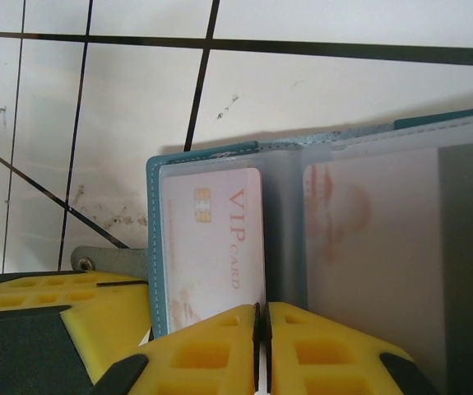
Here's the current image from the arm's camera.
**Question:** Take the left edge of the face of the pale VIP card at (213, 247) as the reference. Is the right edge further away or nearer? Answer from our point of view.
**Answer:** nearer

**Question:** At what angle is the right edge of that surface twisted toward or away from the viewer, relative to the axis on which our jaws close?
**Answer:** 42° toward the viewer

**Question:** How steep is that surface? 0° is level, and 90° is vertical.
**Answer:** 7°

